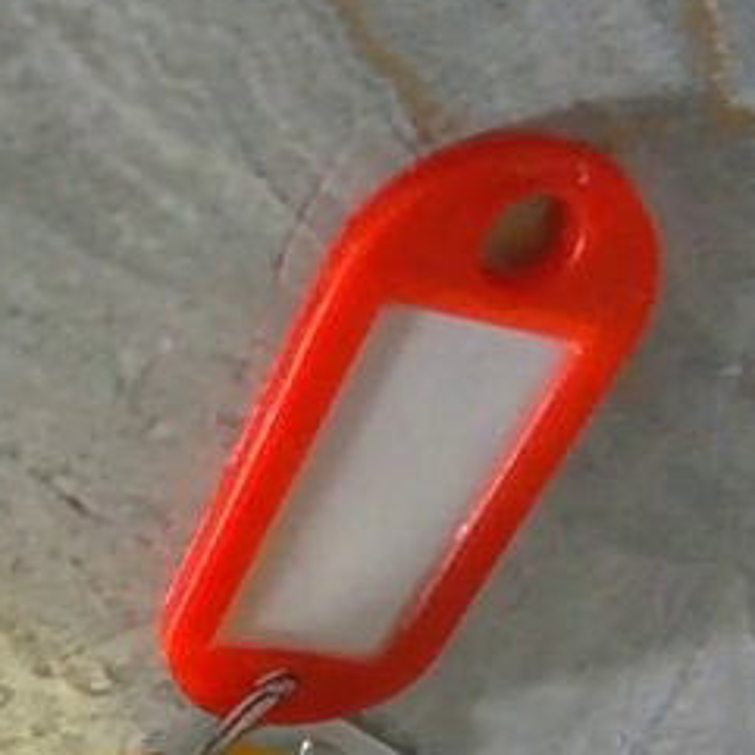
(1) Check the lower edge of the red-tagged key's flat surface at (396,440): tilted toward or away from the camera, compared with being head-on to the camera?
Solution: Away
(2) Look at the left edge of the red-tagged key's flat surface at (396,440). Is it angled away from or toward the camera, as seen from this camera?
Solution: Toward
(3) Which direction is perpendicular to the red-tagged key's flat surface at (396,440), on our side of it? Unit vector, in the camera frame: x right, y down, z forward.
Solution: (0.31, 0.61, -0.73)
